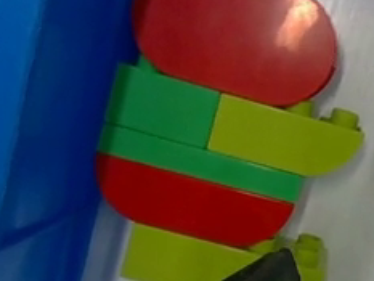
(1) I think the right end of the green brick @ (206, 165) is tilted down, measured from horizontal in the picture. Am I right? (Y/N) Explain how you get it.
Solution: Ends: right (300, 191); left (101, 137)
Result: Y
